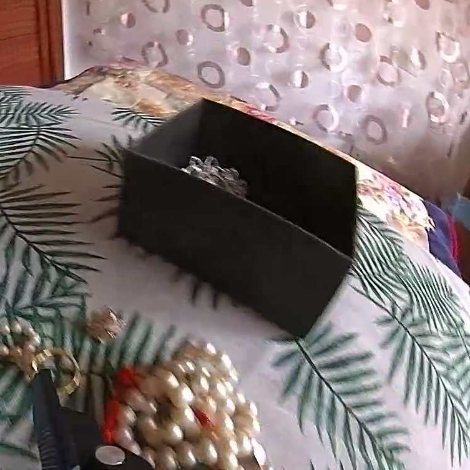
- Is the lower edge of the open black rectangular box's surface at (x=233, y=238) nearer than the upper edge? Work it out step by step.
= Normal (right, down, forward): (-0.32, 0.49, -0.81)
Result: no
